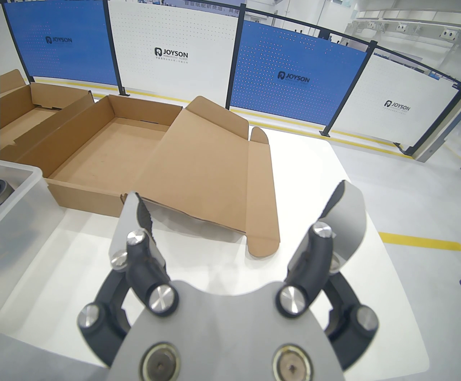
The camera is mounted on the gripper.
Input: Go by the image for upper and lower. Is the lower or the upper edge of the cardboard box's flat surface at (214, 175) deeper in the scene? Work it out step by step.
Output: Normal (right, down, forward): [0.44, -0.57, -0.70]
Result: The upper edge
